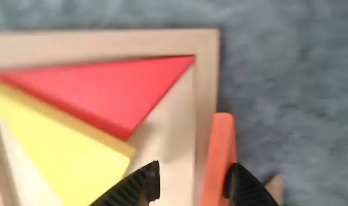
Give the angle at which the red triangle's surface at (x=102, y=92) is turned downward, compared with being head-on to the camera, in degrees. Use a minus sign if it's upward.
13
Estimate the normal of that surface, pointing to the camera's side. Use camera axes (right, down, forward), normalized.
[-0.03, 0.25, -0.97]
